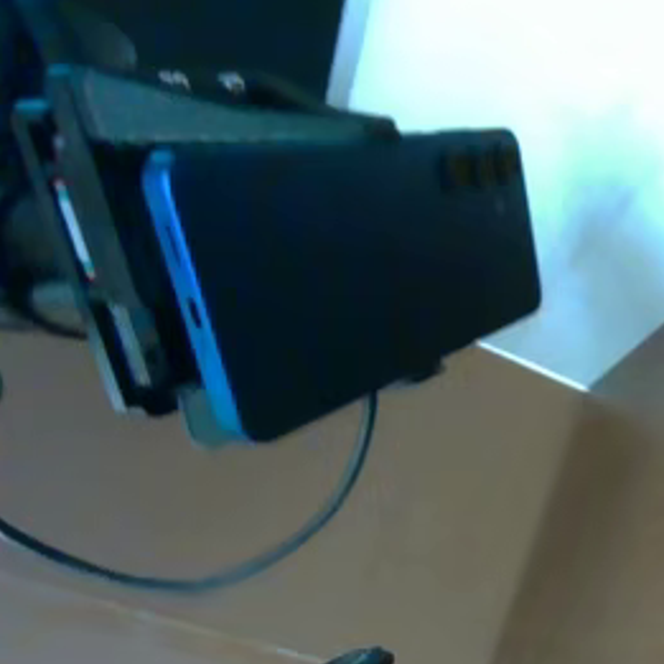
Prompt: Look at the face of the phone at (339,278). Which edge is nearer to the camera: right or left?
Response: The left edge.

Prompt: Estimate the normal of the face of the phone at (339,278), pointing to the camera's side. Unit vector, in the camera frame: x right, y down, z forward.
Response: [0.71, -0.03, -0.71]

